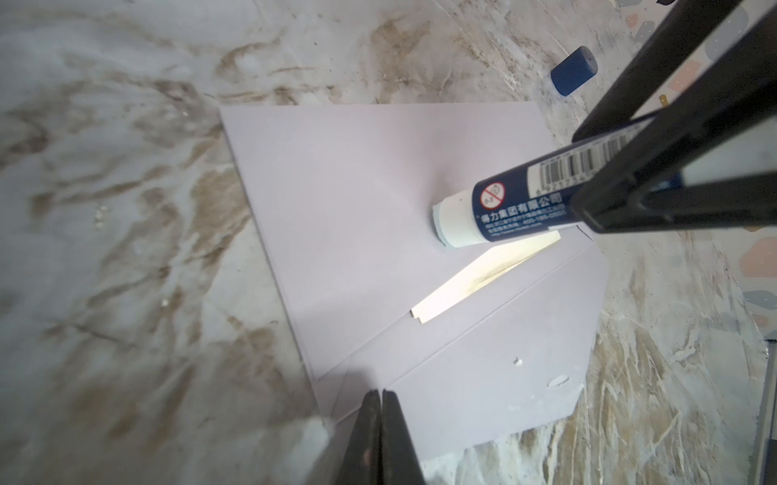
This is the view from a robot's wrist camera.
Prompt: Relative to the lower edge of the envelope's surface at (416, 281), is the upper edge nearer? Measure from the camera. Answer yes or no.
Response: no

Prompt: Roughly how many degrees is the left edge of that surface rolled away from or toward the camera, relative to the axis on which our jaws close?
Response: toward the camera by 27°

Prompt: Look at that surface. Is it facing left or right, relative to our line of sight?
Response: right

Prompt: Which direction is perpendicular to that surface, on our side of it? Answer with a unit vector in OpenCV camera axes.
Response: (0.48, -0.28, -0.83)

